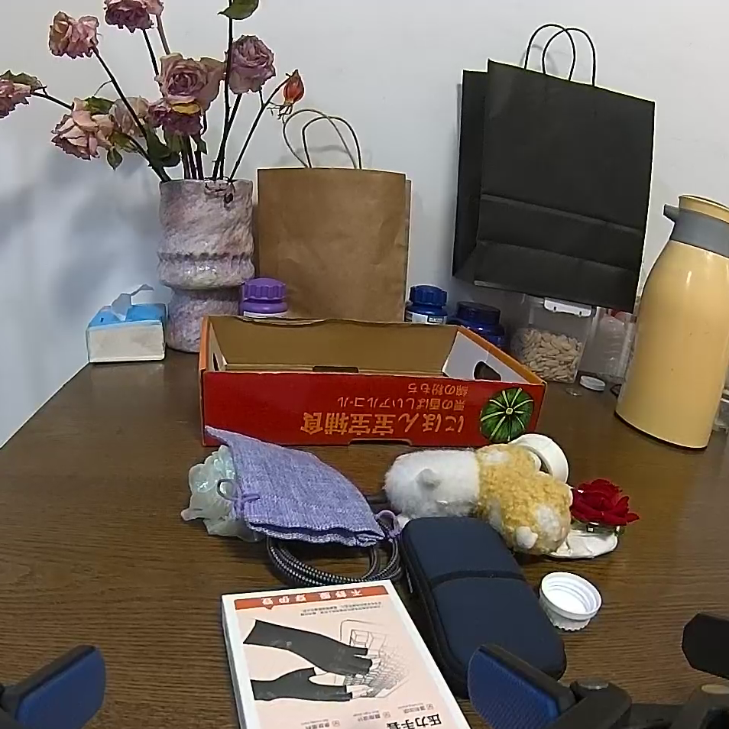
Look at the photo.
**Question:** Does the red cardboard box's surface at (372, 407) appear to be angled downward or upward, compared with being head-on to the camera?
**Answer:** down

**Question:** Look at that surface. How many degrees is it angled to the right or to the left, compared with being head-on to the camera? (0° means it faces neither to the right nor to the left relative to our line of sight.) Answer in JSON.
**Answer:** {"direction": "right", "degrees": 15}

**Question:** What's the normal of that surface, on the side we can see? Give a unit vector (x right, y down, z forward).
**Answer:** [0.23, 0.34, -0.91]

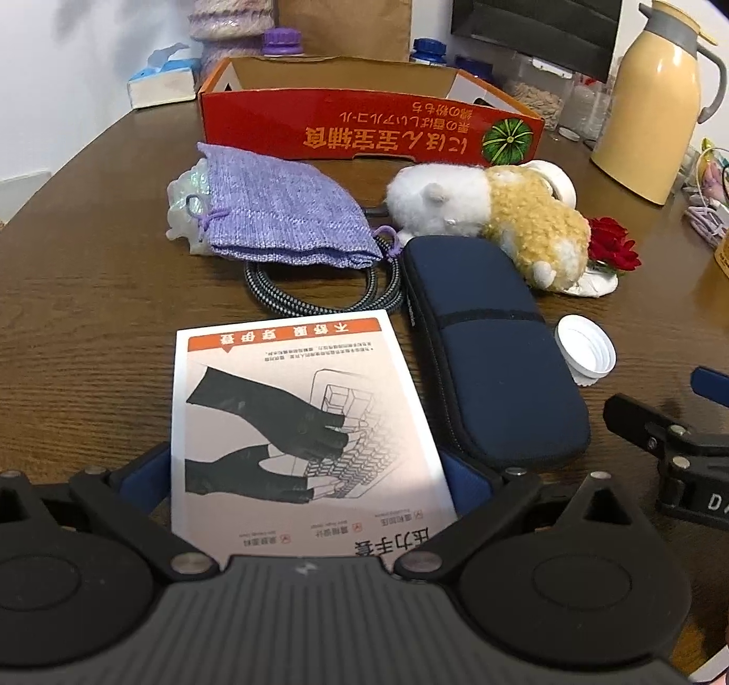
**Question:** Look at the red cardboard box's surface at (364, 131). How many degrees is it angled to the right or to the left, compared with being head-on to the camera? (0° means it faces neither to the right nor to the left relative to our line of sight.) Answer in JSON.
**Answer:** {"direction": "right", "degrees": 12}

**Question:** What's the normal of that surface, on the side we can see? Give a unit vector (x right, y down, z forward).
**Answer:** [0.16, 0.80, -0.57]

